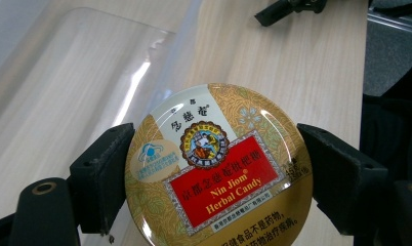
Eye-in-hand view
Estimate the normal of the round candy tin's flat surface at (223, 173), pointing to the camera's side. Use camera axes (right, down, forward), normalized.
x=0.07, y=-0.15, z=-0.99
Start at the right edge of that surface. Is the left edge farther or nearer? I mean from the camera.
Nearer.
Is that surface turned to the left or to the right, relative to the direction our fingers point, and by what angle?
Right by 2 degrees.
